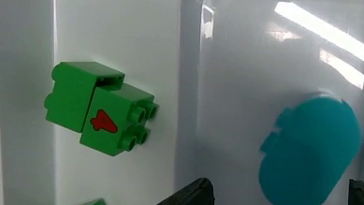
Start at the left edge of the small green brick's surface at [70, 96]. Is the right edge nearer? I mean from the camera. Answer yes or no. Yes.
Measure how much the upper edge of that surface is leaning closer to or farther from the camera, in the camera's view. Closer by 6 degrees.
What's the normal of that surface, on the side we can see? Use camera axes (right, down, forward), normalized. [-0.32, 0.09, -0.94]
